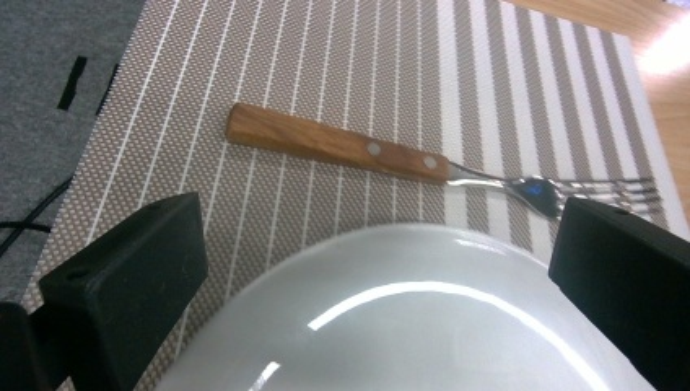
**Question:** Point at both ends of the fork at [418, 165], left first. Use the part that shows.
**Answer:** [227, 123] and [655, 217]

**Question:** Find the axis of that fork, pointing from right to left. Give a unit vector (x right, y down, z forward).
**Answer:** [-0.95, -0.17, -0.28]

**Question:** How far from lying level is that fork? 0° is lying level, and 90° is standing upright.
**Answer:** 5 deg

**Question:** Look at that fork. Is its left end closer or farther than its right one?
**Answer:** closer

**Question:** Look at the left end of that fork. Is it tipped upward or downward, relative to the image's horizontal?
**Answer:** up

